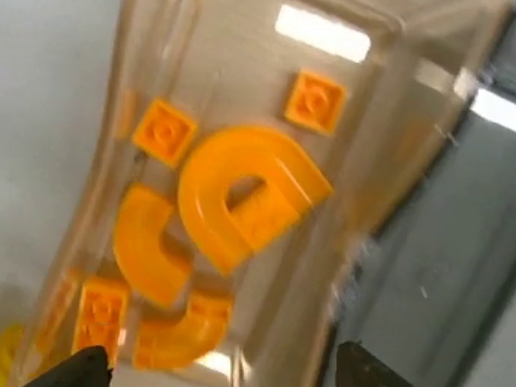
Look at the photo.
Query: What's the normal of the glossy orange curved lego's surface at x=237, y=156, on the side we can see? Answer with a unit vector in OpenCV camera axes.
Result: x=0.00, y=0.09, z=-1.00
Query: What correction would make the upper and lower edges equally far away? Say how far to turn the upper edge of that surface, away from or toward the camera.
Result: Turn it 2 deg away from the camera.
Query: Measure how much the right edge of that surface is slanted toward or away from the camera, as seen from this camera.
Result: 2 deg toward the camera.
